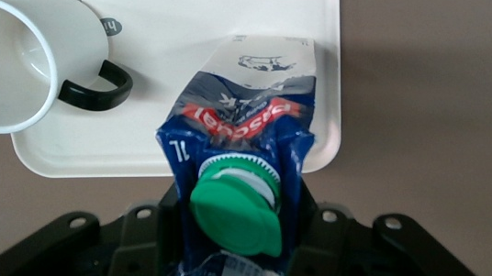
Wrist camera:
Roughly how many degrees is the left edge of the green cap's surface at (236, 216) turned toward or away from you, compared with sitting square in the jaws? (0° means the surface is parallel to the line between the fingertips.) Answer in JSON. {"direction": "away", "degrees": 12}
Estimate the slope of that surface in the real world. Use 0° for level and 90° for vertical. 10°
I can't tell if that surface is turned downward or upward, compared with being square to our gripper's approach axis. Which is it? down
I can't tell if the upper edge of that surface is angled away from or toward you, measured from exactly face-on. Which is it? toward
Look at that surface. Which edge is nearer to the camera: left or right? the right edge
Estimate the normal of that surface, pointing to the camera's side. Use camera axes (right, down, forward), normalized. (-0.26, 0.49, -0.83)
